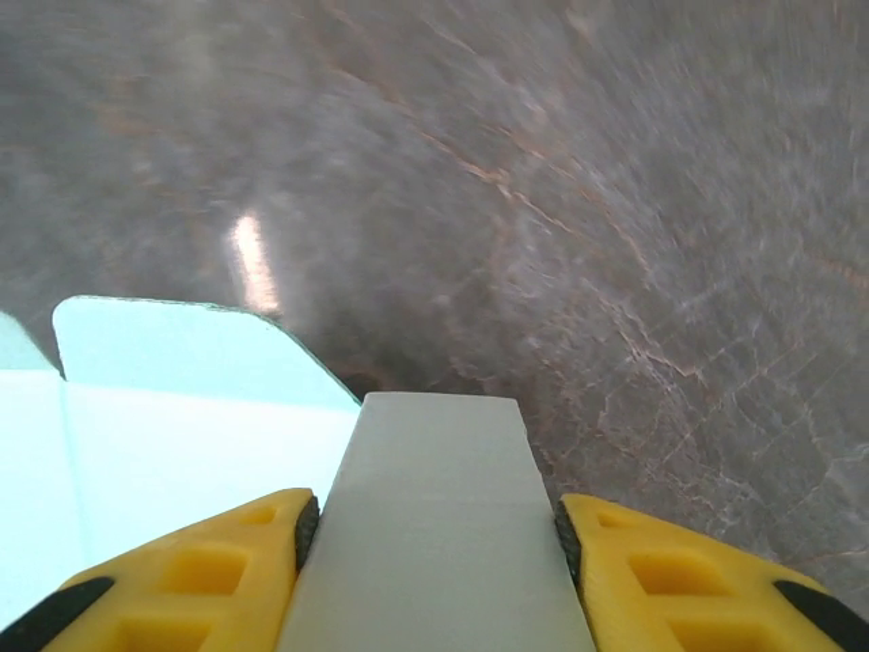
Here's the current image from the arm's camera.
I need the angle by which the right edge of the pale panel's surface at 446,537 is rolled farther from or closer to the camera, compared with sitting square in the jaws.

farther from the camera by 5 degrees

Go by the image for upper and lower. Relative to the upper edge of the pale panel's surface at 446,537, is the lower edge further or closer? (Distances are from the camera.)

closer

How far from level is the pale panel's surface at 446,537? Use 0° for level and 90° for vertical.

79 degrees

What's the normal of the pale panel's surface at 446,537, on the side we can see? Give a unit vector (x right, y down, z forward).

(0.09, -0.97, -0.21)

